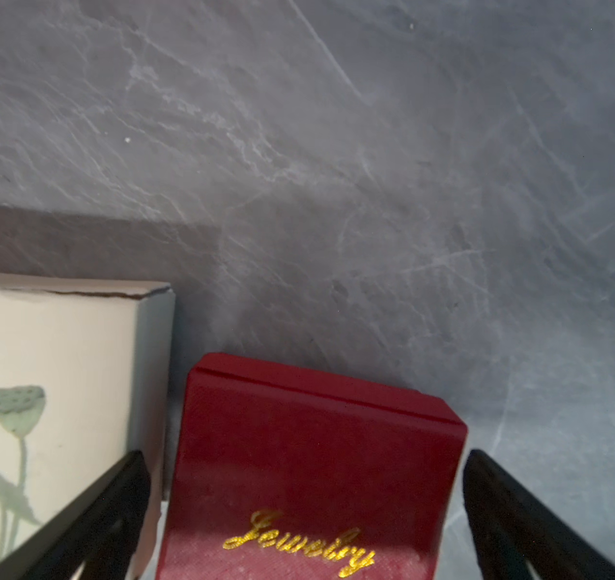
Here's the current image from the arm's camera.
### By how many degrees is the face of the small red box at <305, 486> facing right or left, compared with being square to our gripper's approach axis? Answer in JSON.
{"direction": "right", "degrees": 3}

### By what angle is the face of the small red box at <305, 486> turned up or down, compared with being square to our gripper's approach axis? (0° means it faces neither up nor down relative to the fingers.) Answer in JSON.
{"direction": "up", "degrees": 23}

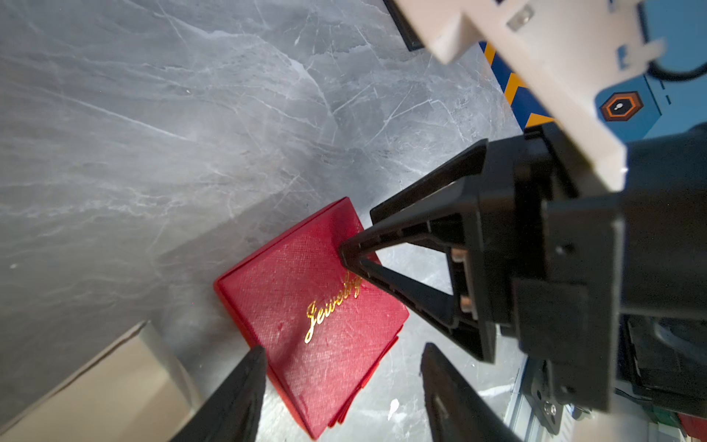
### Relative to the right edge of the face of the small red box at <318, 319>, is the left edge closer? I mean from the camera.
Yes.

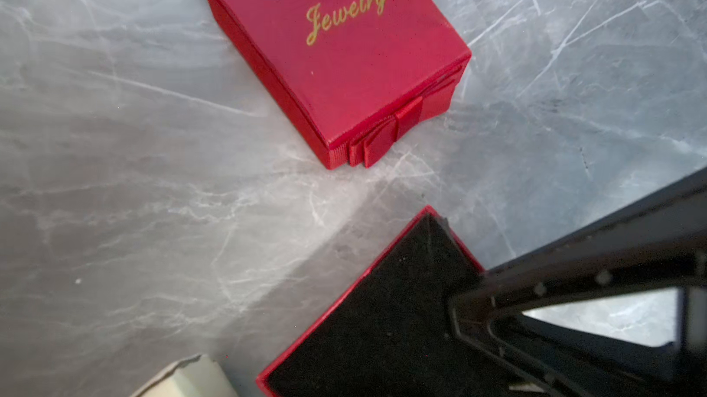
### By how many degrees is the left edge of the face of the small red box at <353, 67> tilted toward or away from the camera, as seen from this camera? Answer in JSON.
{"direction": "toward", "degrees": 6}

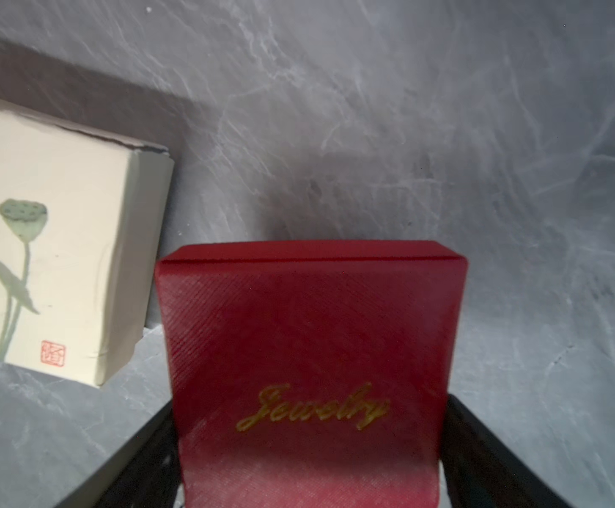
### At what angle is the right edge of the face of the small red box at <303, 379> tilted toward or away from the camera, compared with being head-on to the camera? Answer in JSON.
{"direction": "none", "degrees": 0}

